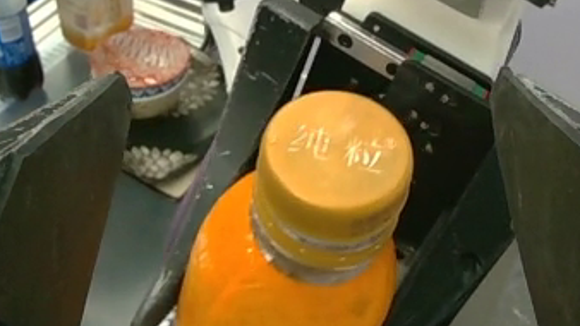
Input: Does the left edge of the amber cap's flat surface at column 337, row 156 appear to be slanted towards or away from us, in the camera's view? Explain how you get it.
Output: Normal (right, down, forward): [0.10, -0.59, -0.80]
Result: Towards us.
